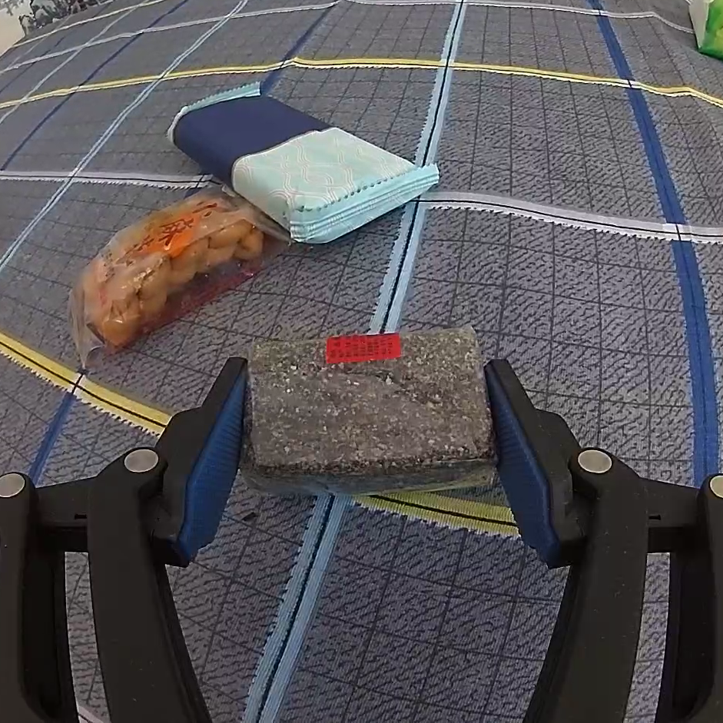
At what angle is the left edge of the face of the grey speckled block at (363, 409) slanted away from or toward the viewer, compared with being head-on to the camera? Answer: 3 degrees away
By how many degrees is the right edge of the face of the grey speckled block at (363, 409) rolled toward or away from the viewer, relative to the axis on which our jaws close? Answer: 3 degrees toward
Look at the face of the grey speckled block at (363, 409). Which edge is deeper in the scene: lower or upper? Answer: upper
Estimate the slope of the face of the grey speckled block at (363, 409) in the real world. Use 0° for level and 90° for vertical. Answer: 6 degrees
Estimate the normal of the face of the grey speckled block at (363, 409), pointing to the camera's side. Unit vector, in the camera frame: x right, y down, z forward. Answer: x=-0.06, y=-0.43, z=-0.90
